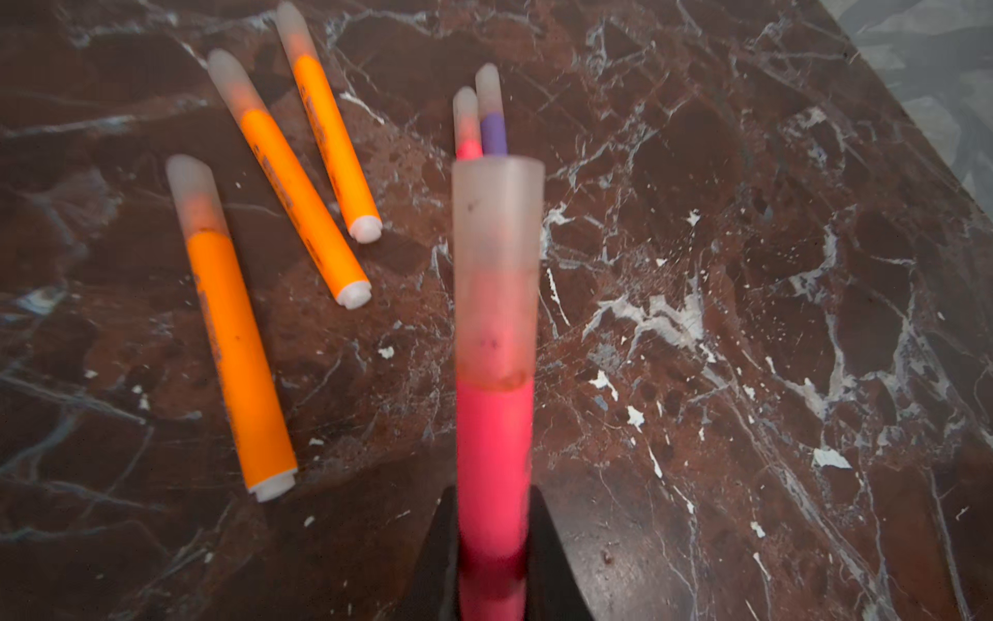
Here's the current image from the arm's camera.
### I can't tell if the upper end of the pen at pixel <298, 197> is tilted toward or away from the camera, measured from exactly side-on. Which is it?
away

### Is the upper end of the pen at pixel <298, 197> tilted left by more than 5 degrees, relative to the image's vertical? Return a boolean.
true

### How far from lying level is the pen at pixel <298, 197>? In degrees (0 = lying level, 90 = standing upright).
0 degrees

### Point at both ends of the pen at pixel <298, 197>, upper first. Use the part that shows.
<214, 50> and <360, 305>

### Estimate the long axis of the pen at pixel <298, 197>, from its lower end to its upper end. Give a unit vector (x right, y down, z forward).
[-0.56, -0.82, 0.14]

